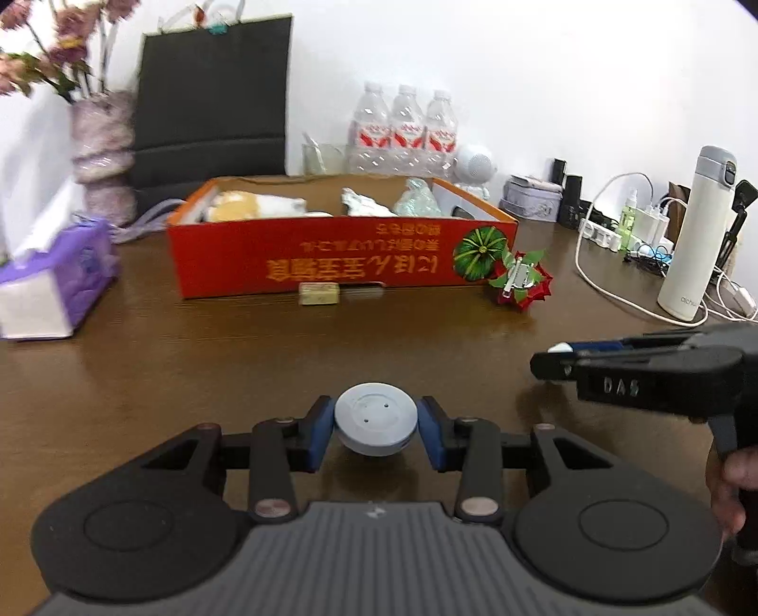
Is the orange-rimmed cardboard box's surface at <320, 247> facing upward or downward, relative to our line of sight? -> Down.
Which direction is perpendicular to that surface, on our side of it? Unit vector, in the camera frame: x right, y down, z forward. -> [0.23, 0.54, -0.81]
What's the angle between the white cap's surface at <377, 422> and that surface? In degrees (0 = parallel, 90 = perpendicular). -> 89 degrees.
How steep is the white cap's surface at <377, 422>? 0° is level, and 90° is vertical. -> 3 degrees.
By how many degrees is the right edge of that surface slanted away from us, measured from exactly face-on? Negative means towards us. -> 7
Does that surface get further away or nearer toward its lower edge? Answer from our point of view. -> Nearer.
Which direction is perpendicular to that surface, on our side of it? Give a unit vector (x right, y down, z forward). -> [0.09, -0.83, -0.55]
